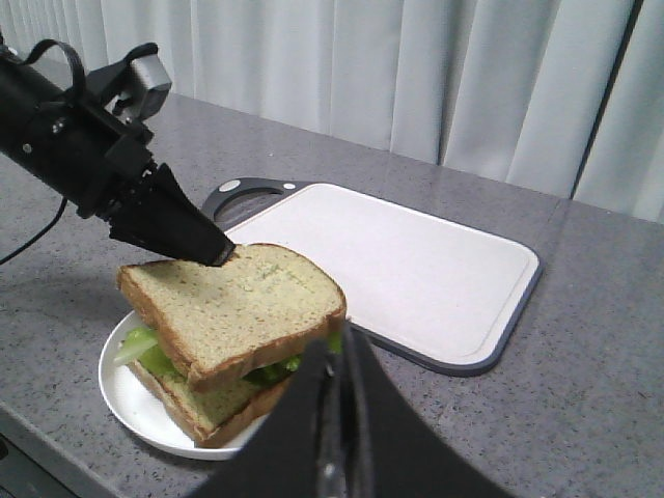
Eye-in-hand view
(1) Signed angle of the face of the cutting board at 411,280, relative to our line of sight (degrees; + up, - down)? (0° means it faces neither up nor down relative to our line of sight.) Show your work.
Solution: Normal (right, down, forward): x=0.07, y=-0.86, z=-0.51
Result: 56
